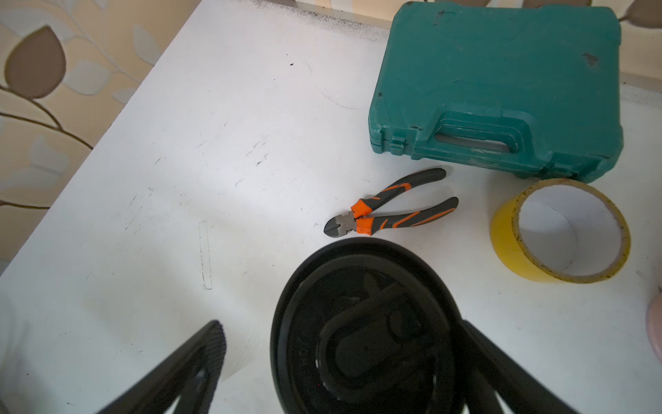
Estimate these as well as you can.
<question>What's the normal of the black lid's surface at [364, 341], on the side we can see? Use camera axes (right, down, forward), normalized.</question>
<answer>[-0.19, -0.29, -0.94]</answer>
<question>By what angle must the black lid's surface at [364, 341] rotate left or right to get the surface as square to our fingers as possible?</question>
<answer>turn it 13 degrees right</answer>
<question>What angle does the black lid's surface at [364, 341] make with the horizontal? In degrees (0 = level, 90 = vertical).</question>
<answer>0 degrees</answer>
